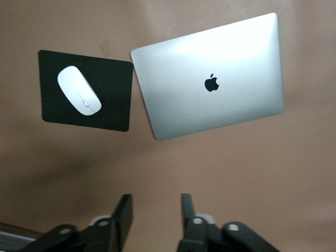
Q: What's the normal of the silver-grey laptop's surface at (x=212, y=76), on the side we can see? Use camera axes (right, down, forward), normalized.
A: [-0.01, 0.31, -0.95]
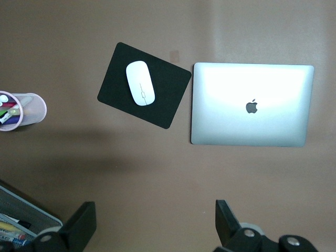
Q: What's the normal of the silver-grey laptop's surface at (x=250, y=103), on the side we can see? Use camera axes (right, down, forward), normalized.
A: [-0.02, 0.14, -0.99]
